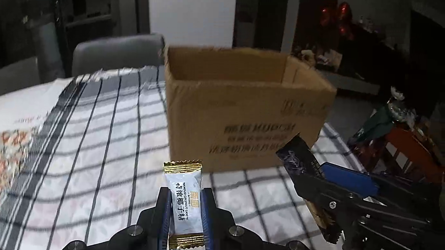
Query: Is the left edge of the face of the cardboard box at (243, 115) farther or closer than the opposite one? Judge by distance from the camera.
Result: Closer
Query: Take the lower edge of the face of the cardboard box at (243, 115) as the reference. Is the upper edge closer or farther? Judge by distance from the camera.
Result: Closer
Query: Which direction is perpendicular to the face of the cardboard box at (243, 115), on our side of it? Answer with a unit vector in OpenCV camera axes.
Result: (0.22, 0.62, -0.75)
